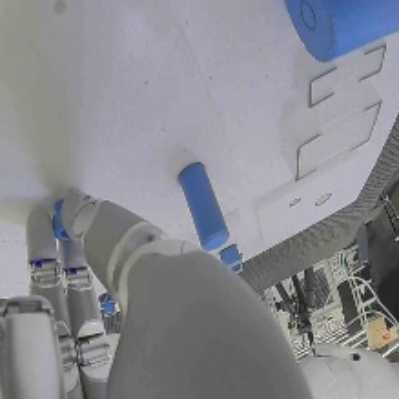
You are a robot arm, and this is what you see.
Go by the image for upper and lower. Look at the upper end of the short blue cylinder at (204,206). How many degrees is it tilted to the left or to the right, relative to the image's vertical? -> 21 degrees left
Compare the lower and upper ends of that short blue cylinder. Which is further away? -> upper
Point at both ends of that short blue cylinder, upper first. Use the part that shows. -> (188,166) and (219,247)
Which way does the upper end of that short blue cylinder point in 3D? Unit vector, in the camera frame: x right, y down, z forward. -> (-0.36, -0.77, 0.53)
